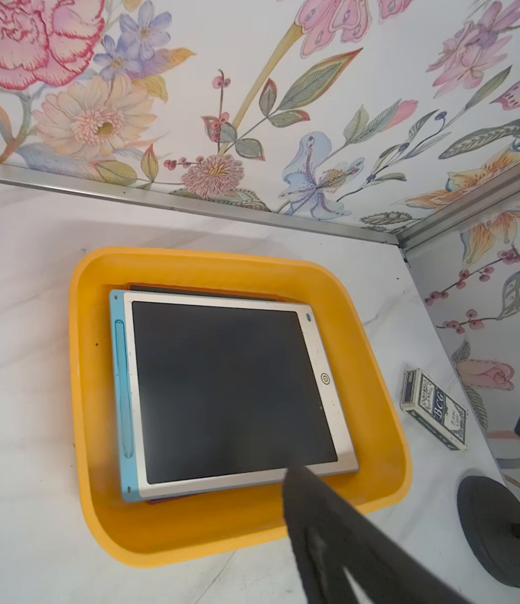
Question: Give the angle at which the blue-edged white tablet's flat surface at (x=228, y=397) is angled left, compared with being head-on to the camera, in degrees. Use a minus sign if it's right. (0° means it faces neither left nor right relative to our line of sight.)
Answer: -35

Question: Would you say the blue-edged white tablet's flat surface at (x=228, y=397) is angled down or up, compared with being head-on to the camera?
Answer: up

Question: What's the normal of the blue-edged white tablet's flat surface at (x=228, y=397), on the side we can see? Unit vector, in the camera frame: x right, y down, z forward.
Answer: (0.62, -0.41, -0.67)

